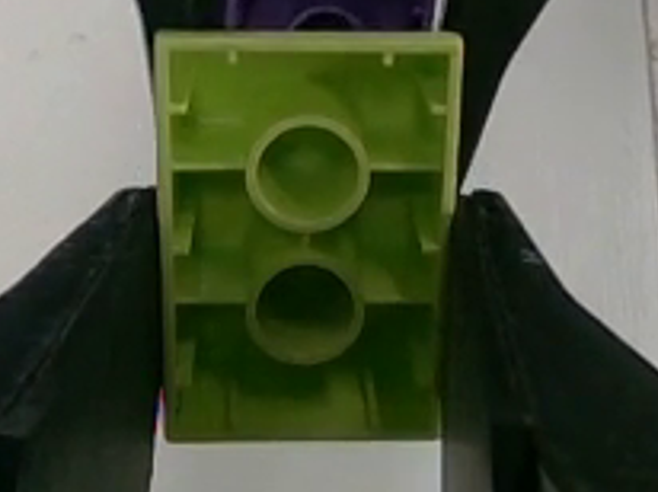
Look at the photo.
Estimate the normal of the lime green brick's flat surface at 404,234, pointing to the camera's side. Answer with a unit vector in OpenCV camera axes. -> x=0.03, y=0.37, z=-0.93
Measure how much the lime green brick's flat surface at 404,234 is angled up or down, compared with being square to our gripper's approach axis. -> 36° up
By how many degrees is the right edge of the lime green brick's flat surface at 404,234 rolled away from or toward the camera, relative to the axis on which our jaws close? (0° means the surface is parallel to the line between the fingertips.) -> 2° away from the camera
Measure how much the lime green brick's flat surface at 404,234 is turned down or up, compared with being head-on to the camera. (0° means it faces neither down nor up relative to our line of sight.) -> 21° down
